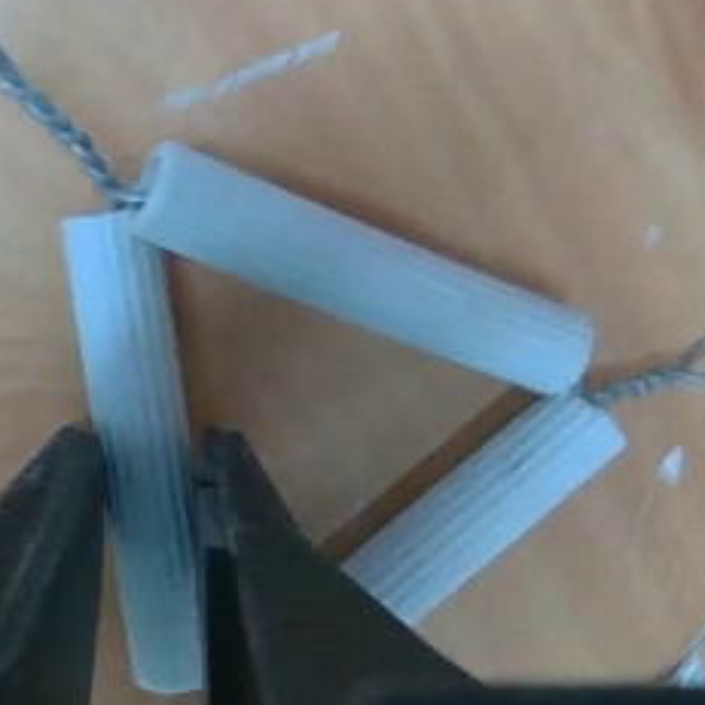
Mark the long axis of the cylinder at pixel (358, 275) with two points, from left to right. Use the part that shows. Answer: (137, 187) and (586, 366)
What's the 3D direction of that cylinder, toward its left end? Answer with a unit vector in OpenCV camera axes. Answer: x=-0.89, y=-0.35, z=-0.29
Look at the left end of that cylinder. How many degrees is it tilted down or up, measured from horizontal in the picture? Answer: 22° up.
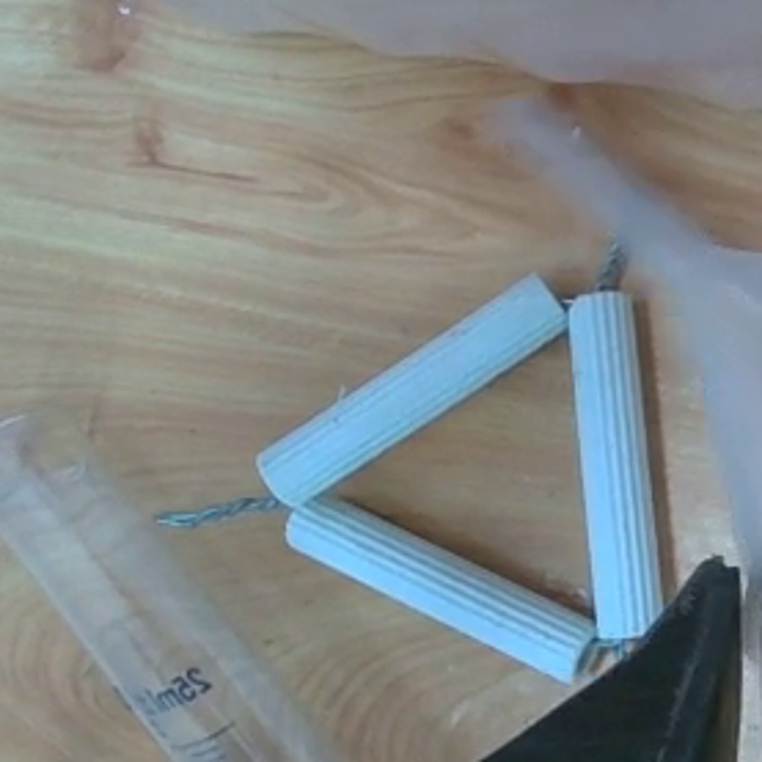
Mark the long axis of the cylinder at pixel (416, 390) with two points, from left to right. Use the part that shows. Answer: (269, 488) and (555, 297)
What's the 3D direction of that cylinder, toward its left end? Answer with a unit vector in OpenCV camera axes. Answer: x=-0.79, y=0.56, z=0.25
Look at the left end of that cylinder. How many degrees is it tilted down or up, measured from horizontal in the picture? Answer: 34° down.
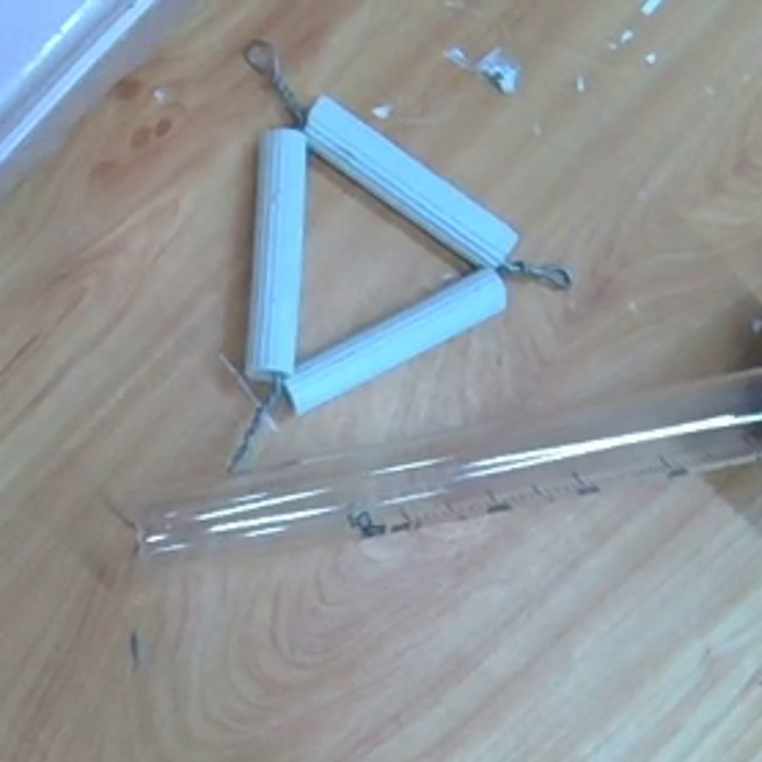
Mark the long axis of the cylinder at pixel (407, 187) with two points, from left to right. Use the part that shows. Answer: (307, 114) and (507, 260)
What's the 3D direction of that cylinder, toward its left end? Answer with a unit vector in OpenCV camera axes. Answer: x=-0.80, y=-0.58, z=-0.16
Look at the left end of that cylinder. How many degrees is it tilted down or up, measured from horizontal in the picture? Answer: 36° up.
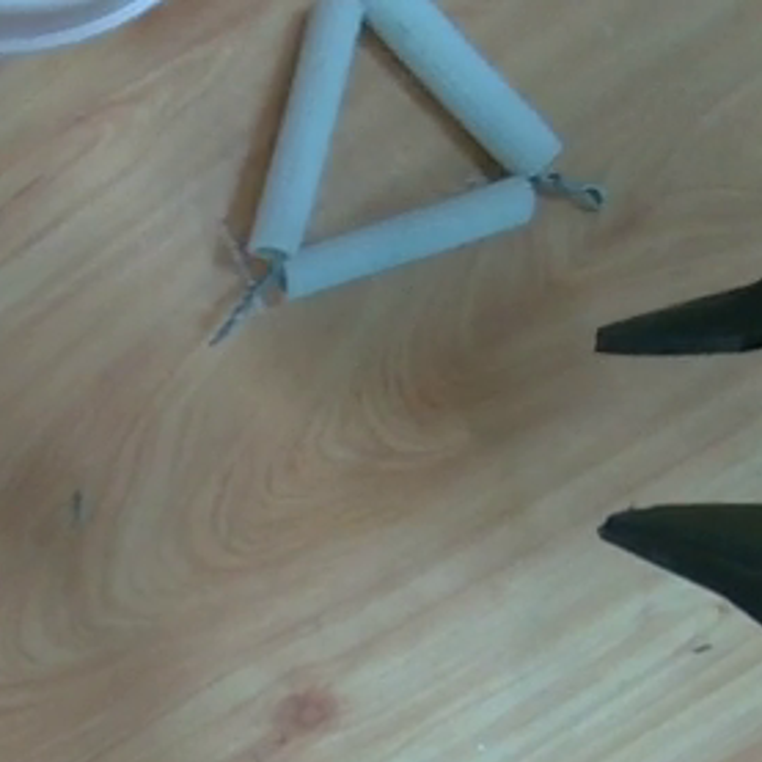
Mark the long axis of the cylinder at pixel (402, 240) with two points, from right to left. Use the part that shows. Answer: (534, 197) and (281, 279)
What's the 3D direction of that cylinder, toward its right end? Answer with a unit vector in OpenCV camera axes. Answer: x=0.88, y=-0.26, z=0.41
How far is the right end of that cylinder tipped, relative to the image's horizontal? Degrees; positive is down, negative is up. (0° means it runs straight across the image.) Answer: -18
